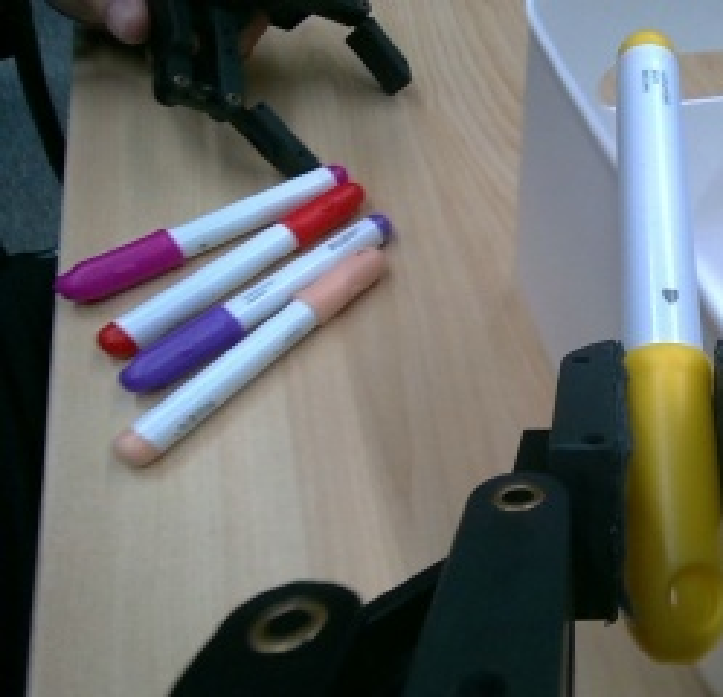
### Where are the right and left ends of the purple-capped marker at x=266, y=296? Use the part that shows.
x=385, y=216 and x=128, y=390

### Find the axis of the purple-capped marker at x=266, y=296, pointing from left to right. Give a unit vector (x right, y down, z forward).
x=0.72, y=-0.62, z=0.32

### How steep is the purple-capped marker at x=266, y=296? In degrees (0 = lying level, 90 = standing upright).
1 degree

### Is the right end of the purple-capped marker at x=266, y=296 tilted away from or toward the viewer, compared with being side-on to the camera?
Away

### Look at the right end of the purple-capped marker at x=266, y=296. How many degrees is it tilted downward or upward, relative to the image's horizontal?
34 degrees up

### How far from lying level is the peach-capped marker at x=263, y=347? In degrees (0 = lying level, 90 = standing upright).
1 degree

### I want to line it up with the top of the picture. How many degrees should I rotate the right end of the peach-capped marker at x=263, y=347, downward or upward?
Turn it 39 degrees down

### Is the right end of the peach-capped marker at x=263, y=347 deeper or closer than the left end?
Deeper

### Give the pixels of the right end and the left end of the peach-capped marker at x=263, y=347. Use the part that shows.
x=381, y=252 and x=123, y=459

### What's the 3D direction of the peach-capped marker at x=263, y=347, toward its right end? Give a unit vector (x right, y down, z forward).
x=0.67, y=-0.65, z=0.37

